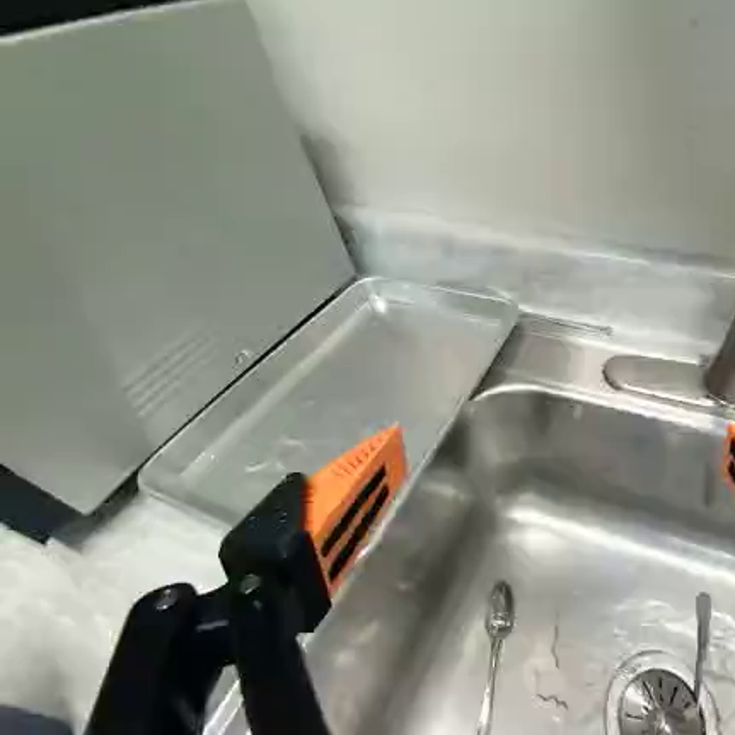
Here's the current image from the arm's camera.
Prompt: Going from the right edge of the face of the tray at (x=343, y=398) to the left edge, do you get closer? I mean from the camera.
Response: No.

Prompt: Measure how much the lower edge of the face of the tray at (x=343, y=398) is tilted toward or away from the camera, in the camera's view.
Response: Toward by 44 deg.

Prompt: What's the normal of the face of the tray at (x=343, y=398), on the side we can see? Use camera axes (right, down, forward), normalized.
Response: [-0.30, -0.70, -0.65]

